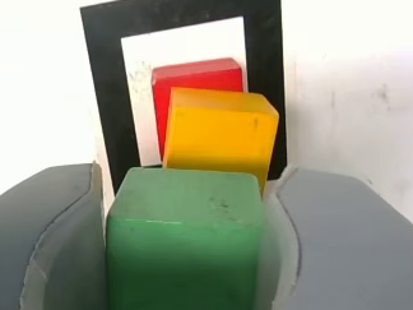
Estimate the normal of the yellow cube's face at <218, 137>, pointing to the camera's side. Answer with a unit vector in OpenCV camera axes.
(0.05, 0.18, -0.98)
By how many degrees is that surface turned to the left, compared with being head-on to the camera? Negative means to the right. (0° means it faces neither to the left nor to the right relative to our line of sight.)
-4
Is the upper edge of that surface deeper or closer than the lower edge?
closer
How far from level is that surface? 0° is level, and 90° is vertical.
8°
